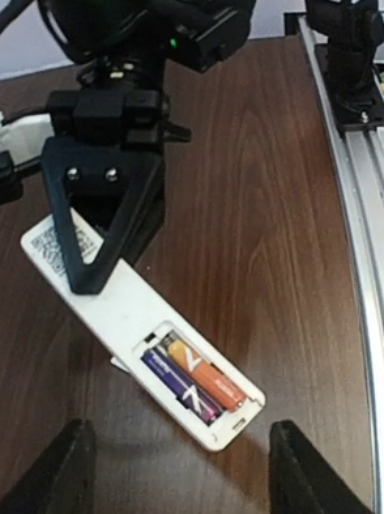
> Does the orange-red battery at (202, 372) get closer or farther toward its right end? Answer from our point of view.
closer
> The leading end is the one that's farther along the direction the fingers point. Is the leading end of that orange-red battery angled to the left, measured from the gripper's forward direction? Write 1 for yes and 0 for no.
1
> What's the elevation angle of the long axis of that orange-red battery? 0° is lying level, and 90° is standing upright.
11°
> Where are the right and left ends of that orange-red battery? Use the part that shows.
(240, 405) and (165, 338)
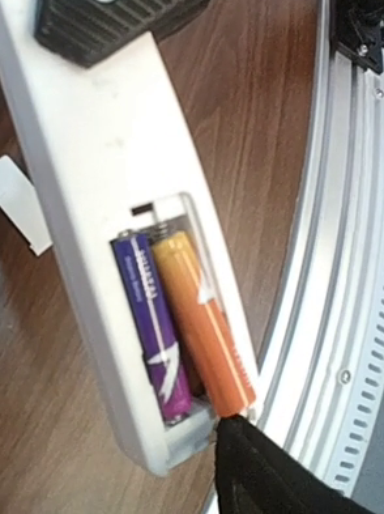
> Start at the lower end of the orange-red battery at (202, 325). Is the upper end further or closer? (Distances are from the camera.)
closer
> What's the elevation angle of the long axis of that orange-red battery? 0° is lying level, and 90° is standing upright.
4°
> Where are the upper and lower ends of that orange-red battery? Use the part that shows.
(164, 238) and (237, 413)
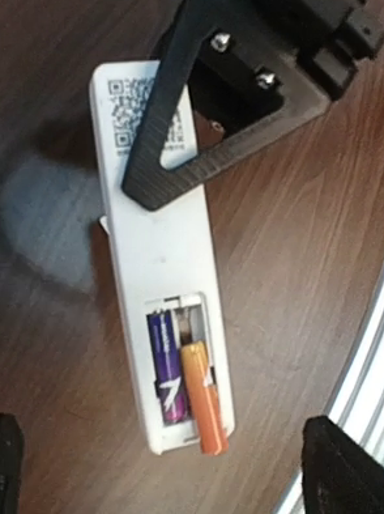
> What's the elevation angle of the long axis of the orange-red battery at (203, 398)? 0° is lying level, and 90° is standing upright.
0°
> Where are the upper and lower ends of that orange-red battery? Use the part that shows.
(190, 343) and (217, 454)
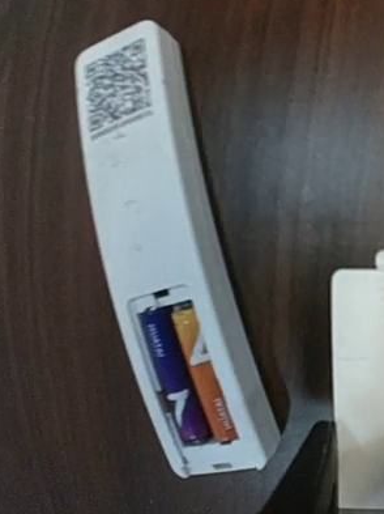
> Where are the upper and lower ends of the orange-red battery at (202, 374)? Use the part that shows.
(179, 305) and (229, 442)
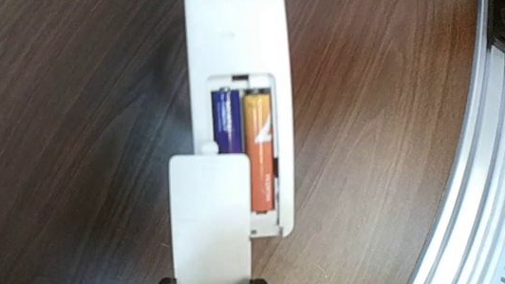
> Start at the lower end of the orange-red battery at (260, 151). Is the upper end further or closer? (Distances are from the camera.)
closer
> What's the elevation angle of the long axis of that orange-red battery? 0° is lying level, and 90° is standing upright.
20°
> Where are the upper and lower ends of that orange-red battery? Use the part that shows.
(254, 91) and (264, 212)
